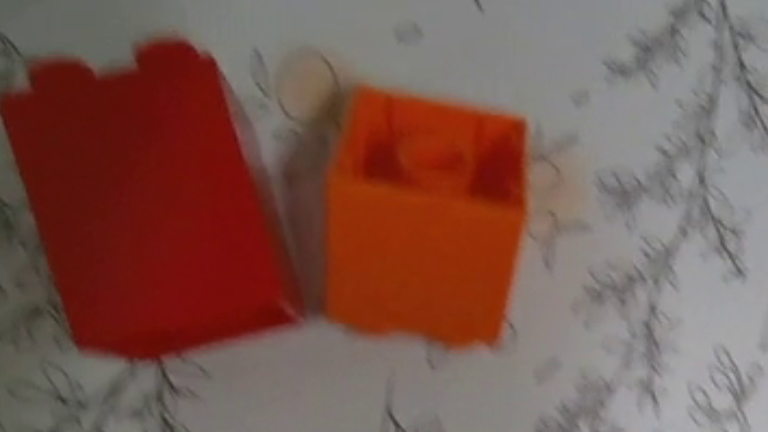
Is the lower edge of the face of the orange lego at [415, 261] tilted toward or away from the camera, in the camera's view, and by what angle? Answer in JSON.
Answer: {"direction": "away", "degrees": 35}
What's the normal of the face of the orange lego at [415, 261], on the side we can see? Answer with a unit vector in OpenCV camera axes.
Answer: x=-0.09, y=0.54, z=-0.84
